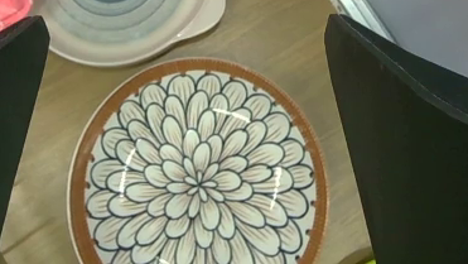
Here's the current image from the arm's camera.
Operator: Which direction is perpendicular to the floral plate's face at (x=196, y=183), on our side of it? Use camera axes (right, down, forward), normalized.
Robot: (0.08, 0.04, -1.00)
